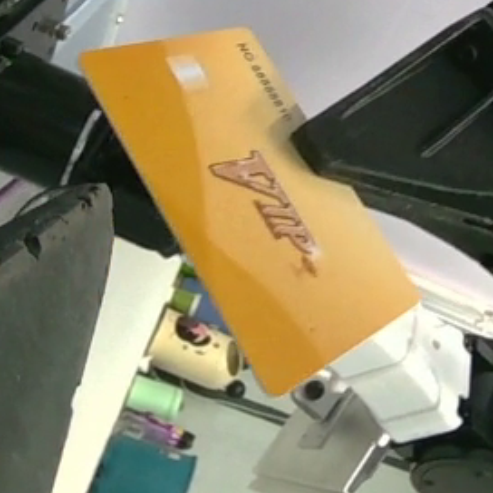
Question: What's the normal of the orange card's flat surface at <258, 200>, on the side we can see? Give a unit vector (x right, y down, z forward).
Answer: (0.48, -0.43, -0.76)

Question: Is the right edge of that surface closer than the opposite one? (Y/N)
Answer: N

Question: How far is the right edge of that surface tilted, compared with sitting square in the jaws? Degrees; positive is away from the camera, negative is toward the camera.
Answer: 34

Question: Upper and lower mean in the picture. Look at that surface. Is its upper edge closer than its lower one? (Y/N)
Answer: N

